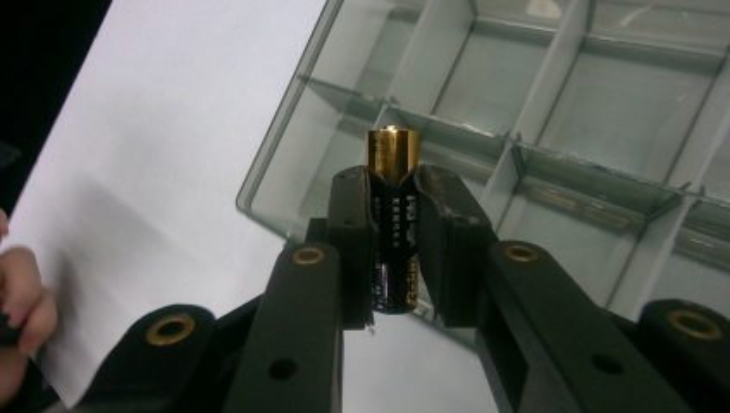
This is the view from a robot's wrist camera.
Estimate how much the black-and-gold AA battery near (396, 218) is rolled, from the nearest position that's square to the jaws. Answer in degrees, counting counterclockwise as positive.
4
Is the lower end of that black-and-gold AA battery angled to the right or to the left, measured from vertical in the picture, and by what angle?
Right by 3°
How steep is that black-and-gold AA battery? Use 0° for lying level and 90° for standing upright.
20°
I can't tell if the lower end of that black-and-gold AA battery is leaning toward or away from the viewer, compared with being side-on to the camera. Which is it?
Away
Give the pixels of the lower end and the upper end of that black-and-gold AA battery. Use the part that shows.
(400, 312) and (392, 126)
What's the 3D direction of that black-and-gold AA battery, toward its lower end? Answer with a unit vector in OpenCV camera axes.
(0.06, 0.99, 0.14)
